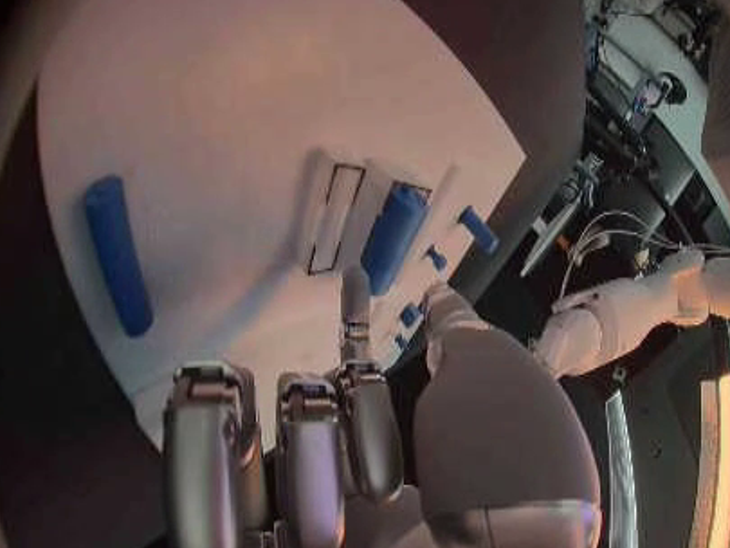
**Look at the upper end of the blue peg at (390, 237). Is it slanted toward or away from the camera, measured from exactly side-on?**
Toward the camera.

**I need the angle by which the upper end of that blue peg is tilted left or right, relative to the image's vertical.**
22° right.

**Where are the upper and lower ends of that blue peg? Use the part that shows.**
(414, 182) and (369, 292)

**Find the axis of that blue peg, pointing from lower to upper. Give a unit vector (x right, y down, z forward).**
[0.34, -0.76, -0.56]

